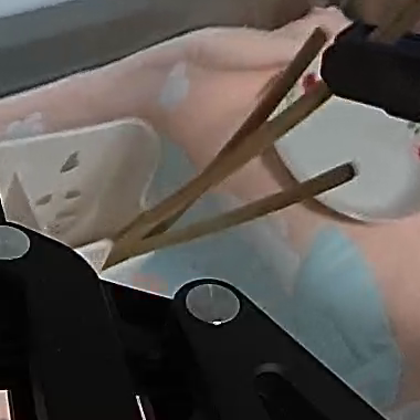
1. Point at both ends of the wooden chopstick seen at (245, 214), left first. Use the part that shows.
(130, 250) and (356, 170)
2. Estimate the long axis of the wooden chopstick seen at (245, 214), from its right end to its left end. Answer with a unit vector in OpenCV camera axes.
x=-0.72, y=0.23, z=0.66
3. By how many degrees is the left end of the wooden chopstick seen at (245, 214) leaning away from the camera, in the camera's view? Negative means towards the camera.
40
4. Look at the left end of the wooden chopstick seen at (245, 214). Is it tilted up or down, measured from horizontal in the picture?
down
